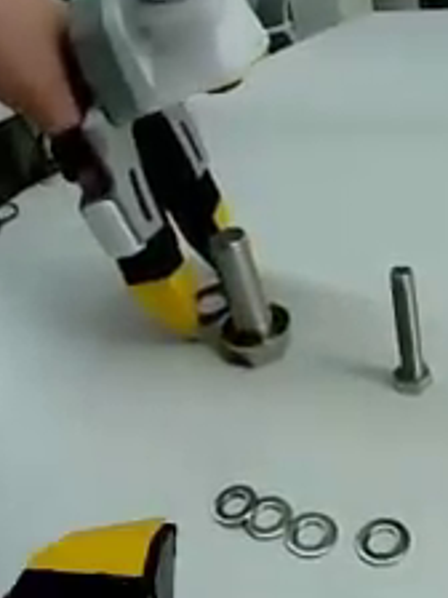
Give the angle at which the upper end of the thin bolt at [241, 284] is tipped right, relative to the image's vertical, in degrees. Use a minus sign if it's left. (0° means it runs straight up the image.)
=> -16
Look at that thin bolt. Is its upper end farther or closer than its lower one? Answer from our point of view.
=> Closer
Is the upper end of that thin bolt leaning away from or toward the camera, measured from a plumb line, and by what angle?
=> 4° away
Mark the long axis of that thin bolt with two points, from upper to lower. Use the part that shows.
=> [225, 228] and [257, 340]
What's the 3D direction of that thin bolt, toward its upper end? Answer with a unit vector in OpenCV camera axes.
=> (-0.26, -0.83, -0.49)
